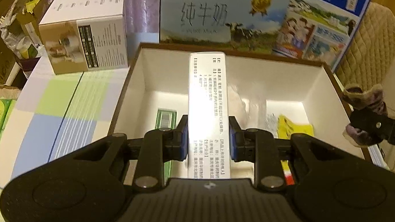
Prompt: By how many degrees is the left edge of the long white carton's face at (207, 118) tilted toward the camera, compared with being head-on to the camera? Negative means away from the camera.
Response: -1

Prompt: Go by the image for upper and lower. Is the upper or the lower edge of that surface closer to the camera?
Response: the lower edge

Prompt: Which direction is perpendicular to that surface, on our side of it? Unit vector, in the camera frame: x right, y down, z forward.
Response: [-0.06, -0.23, -0.97]

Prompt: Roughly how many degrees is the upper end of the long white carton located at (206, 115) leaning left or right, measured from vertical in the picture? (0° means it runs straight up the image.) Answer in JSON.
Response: {"direction": "left", "degrees": 1}

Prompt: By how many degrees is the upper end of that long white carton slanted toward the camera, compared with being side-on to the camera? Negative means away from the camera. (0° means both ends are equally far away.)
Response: -13

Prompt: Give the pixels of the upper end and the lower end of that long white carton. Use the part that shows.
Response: (206, 52) and (207, 178)

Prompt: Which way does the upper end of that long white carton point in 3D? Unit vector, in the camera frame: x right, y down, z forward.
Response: [0.01, -0.97, 0.23]

